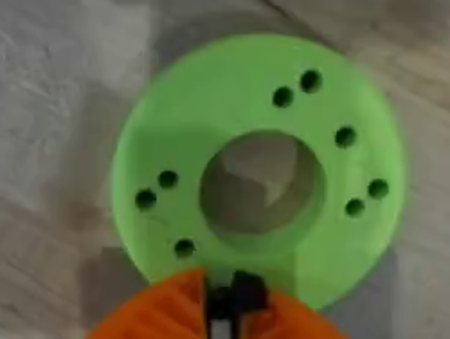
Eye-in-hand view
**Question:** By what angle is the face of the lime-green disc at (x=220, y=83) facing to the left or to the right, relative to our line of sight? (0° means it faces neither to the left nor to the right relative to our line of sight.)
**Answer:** right by 5°

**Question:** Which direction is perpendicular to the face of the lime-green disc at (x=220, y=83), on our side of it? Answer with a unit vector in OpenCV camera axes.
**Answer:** [0.09, 0.23, -0.97]

